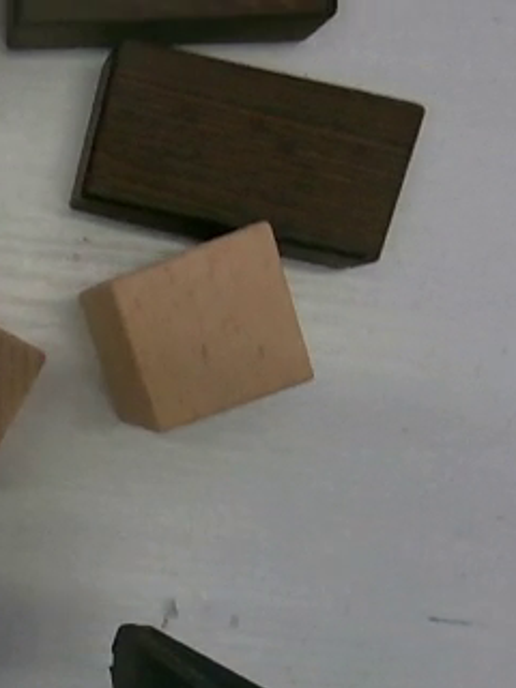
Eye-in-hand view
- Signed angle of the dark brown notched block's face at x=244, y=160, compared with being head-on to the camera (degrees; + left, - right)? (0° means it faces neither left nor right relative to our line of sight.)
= -20
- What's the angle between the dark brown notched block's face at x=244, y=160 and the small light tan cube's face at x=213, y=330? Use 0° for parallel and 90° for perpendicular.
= 1°
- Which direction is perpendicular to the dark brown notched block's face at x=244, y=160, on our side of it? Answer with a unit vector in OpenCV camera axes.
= [0.36, 0.00, -0.93]
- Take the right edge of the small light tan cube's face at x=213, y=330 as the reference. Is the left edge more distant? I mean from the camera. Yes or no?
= no
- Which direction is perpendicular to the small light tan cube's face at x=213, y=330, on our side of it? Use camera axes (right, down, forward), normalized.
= [0.37, -0.01, -0.93]
